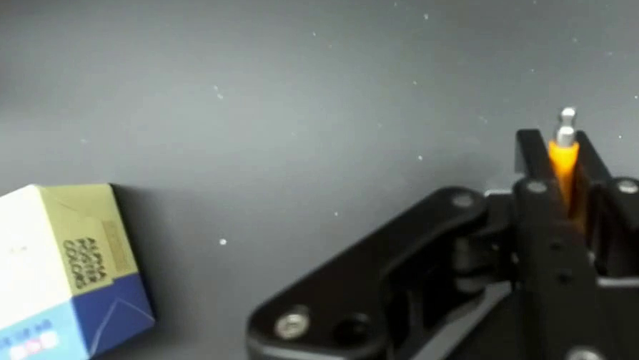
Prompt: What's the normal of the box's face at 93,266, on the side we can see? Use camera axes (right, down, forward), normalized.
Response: [0.88, -0.38, -0.27]

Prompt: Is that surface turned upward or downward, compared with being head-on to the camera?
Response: Upward

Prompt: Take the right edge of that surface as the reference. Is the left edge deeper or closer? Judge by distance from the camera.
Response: Closer

